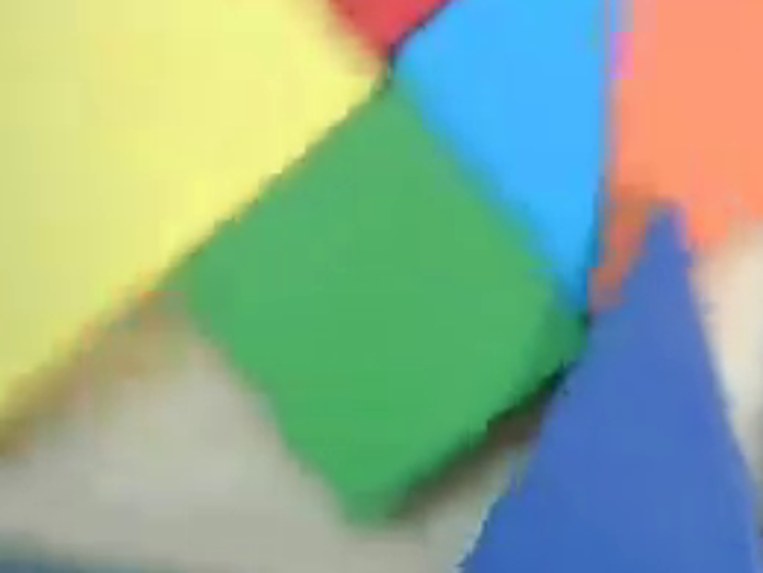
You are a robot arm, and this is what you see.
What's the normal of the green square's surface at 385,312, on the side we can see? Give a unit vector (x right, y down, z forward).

[-0.28, 0.00, -0.96]

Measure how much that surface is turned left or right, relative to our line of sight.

left by 16 degrees

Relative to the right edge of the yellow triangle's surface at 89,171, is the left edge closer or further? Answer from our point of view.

further

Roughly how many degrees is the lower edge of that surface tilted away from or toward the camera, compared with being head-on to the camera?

toward the camera by 3 degrees

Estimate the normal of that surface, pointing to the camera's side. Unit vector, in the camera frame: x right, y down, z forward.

[-0.29, 0.00, -0.96]

